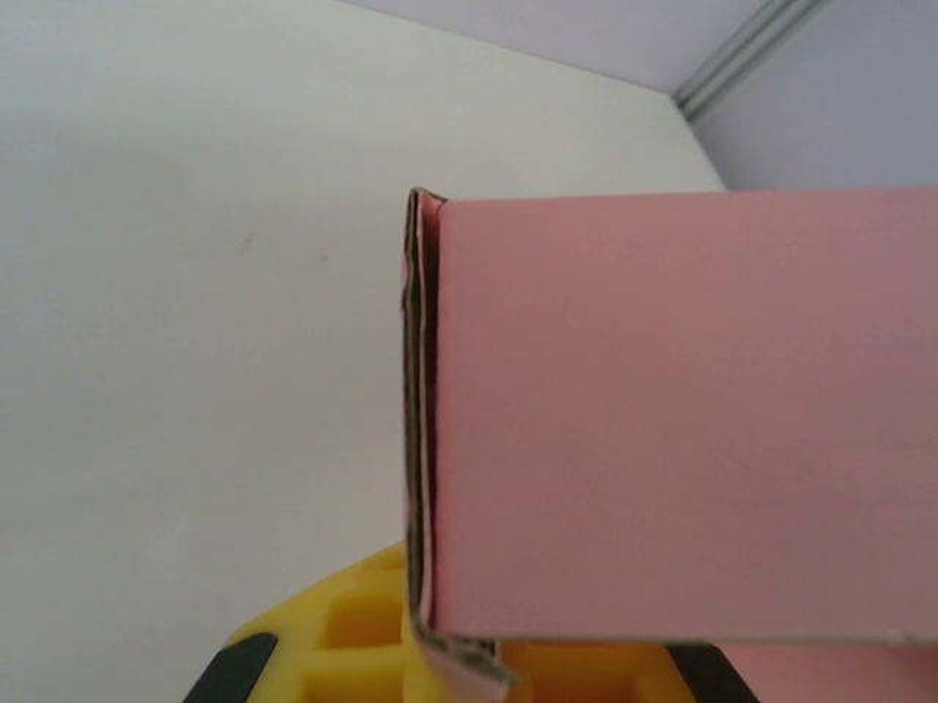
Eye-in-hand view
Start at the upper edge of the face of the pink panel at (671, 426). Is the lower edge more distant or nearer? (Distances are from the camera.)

Nearer.

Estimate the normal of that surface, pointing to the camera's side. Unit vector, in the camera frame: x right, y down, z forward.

x=-0.02, y=-0.27, z=-0.96

